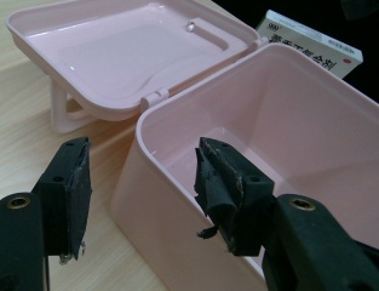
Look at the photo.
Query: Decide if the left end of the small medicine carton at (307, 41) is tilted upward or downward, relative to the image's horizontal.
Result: up
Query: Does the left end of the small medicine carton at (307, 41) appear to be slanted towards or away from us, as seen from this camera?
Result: towards
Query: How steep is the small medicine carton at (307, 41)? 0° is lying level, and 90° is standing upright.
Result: 0 degrees
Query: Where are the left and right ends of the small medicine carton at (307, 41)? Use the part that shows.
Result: (262, 19) and (358, 65)
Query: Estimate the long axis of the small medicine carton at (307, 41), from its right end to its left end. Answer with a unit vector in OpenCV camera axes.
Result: (-0.86, -0.51, -0.08)
